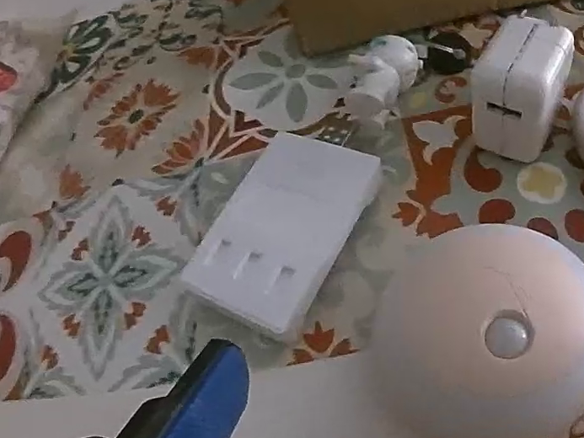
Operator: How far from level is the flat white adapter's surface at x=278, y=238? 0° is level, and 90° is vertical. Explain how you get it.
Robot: Normal (right, down, forward): (-0.25, -0.54, -0.81)
Up: (-0.29, -0.55, -0.79)
Result: 3 degrees
